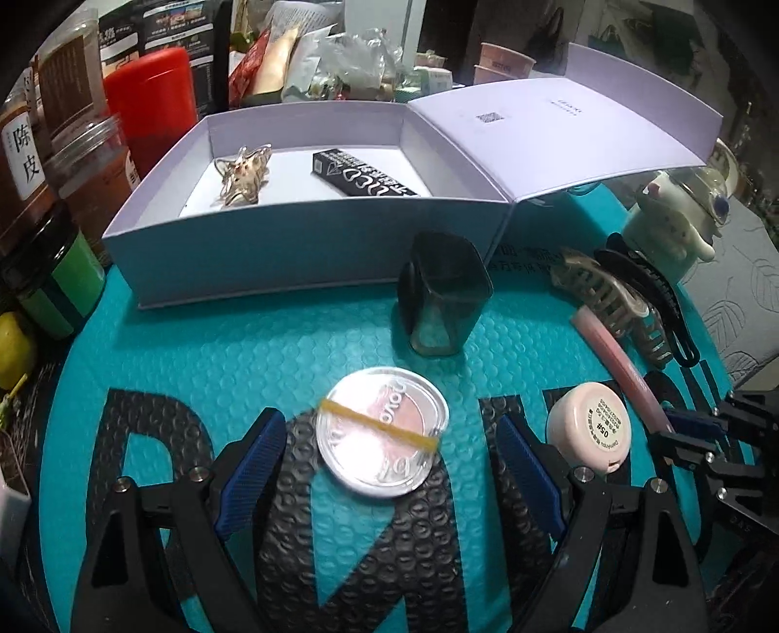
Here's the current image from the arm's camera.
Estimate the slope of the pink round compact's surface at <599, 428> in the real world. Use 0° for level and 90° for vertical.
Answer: 1°
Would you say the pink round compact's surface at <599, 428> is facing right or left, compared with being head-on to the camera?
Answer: right
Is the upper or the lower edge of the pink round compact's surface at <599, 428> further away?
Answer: upper
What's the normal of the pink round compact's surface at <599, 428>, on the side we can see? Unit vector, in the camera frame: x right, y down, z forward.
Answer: x=0.13, y=-0.61, z=-0.78
